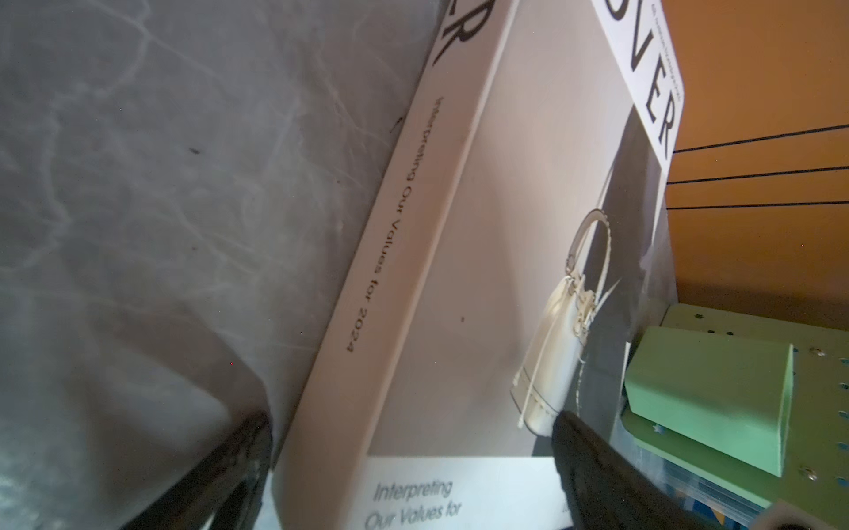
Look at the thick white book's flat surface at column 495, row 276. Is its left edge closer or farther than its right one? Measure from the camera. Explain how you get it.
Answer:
Normal (right, down, forward): [0.62, 0.10, -0.77]
Result: Closer.
